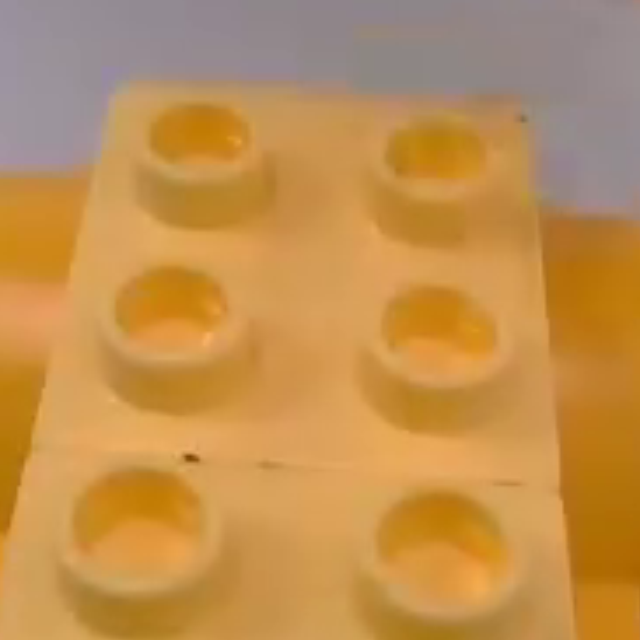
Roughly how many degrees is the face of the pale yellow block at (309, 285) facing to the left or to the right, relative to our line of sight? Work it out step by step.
Normal (right, down, forward): (0.09, -0.63, -0.77)
Result: 6 degrees right

